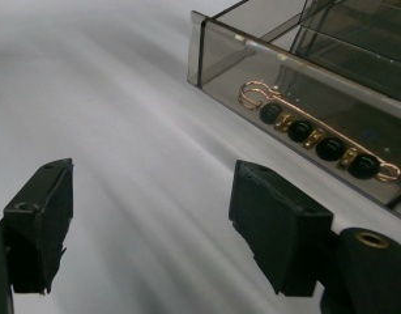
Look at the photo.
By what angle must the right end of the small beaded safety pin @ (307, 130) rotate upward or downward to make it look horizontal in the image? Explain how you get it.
Ends: right (391, 183); left (240, 87)
Result: Turn it upward by 33 degrees
